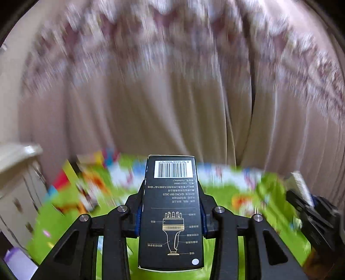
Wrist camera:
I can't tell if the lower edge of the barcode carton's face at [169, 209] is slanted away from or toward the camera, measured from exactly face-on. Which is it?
Toward
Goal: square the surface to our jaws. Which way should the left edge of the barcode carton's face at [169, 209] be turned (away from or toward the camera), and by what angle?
Turn it 1 degree toward the camera
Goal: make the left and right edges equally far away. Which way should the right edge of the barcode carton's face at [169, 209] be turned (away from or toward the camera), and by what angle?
Turn it 1 degree away from the camera
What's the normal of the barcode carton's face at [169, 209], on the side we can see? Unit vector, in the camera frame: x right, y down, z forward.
[0.00, -0.73, -0.68]
